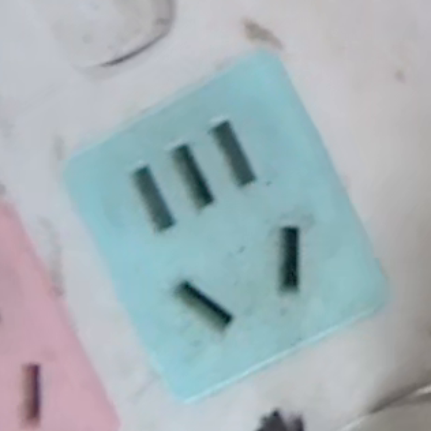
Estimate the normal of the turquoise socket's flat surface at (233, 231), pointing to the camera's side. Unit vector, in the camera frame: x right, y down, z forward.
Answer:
[-0.49, 0.32, -0.81]
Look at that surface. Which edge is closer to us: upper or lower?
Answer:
Upper
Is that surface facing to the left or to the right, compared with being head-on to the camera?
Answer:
Left
